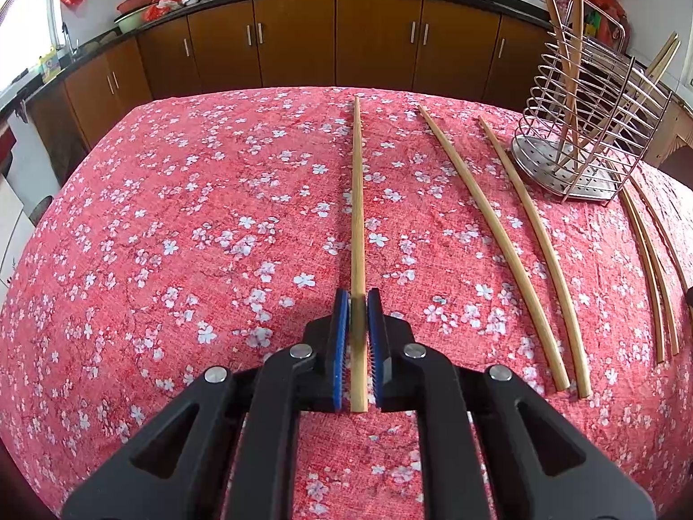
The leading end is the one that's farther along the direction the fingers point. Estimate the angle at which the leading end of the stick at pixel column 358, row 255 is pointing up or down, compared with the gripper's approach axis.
36° up

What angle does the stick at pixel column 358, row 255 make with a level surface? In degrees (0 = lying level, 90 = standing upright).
0°

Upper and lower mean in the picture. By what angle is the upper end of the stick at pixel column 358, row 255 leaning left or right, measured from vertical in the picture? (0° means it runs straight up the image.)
0°

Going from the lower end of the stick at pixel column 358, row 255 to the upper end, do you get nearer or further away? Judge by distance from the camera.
further away

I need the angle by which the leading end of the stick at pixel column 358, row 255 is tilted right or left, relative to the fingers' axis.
0°

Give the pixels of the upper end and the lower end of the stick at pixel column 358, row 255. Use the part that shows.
column 357, row 97 and column 359, row 412

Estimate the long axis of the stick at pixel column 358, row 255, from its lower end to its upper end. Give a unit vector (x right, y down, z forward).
x=0.02, y=-0.84, z=0.54

